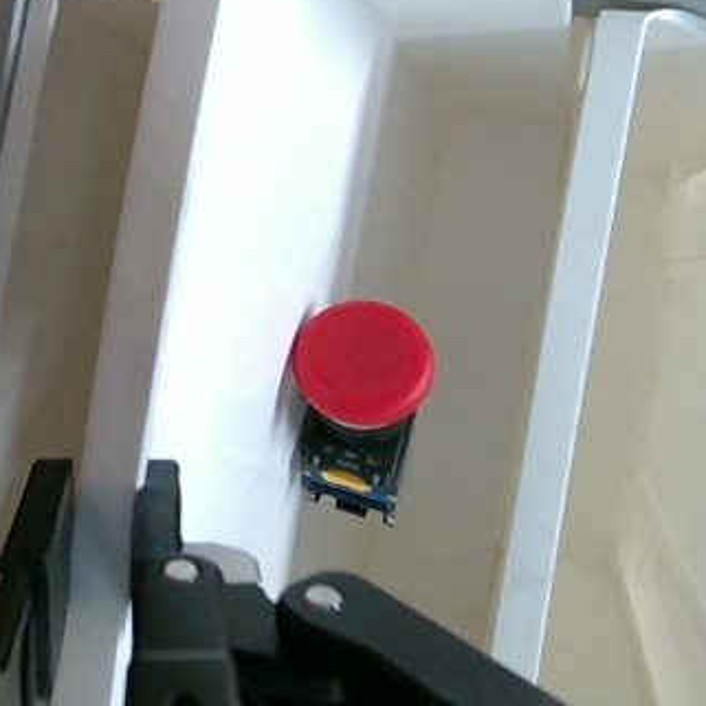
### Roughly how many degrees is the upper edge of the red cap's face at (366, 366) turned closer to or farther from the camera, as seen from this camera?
Farther from the camera by 26 degrees.

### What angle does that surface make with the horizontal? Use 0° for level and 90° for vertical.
86 degrees.

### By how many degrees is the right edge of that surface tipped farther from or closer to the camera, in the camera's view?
Farther from the camera by 4 degrees.

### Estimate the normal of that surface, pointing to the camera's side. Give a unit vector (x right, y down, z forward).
(0.04, -0.45, -0.89)

